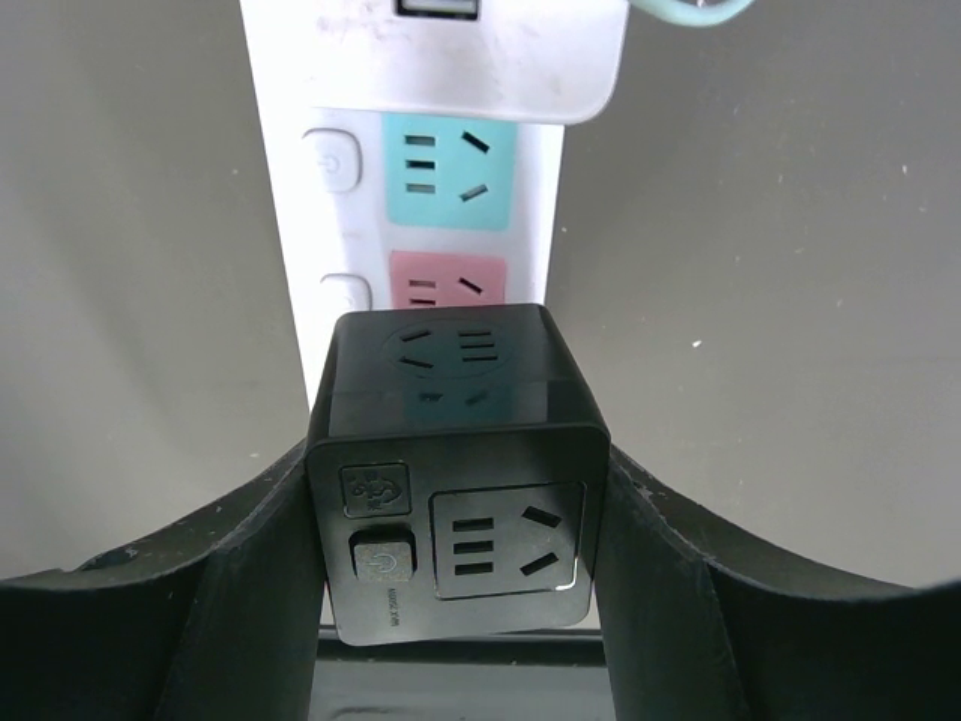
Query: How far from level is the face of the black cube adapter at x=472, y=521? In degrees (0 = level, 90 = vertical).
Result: 14°.
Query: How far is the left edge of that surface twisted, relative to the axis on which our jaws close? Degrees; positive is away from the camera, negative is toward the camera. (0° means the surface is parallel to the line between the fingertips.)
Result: -5
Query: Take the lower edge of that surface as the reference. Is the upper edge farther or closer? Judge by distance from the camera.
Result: Closer.
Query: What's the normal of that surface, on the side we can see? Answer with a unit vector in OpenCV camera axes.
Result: (0.10, 0.45, -0.89)
